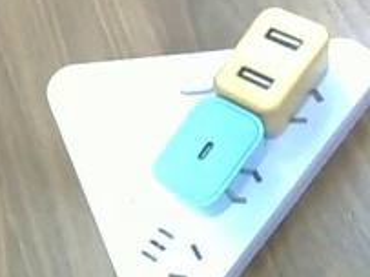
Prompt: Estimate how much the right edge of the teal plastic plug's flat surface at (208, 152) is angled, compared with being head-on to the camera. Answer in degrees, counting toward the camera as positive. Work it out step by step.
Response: Normal (right, down, forward): (-0.12, -0.19, -0.97)
Result: 6

